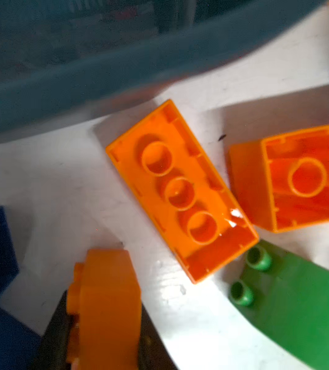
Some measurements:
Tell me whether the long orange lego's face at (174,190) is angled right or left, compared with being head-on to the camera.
Right
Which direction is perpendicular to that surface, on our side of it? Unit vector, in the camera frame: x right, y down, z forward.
(0.34, 0.04, -0.94)
